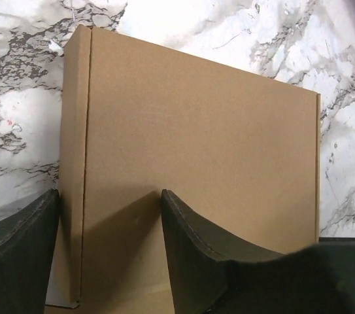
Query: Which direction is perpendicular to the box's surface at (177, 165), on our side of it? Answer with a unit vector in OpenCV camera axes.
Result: x=0.62, y=-0.01, z=-0.78
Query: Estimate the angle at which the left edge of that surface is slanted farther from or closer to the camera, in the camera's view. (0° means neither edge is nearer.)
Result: 38 deg closer.
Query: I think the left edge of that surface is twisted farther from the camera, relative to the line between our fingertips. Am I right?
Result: No.
